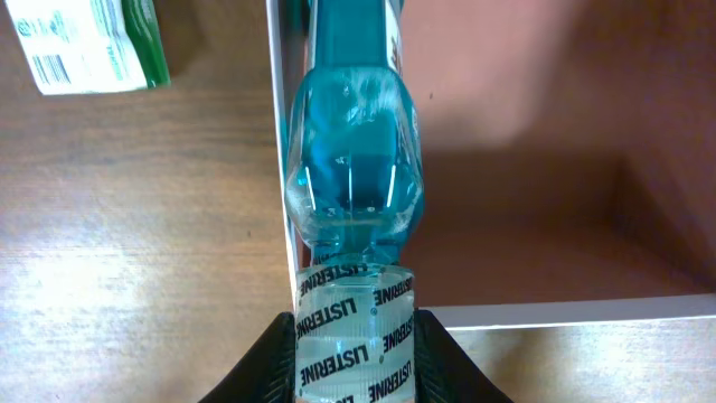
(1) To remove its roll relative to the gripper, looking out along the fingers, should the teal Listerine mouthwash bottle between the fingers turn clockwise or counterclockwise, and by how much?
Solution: Turn it 1° clockwise.
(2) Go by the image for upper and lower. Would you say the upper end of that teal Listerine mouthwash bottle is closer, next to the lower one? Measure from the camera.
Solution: No.
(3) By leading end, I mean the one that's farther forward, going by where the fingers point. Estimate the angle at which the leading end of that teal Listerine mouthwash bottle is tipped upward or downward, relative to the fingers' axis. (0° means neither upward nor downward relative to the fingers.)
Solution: 56° upward.
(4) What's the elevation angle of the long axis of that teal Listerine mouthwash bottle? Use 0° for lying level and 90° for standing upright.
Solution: 31°.
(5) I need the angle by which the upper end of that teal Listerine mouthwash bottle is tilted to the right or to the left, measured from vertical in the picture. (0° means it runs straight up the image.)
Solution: 0°.
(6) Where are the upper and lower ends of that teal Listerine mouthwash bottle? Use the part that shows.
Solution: (355, 0) and (354, 402)
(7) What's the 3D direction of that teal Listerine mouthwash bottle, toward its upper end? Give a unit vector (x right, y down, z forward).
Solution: (0.00, -0.99, 0.14)
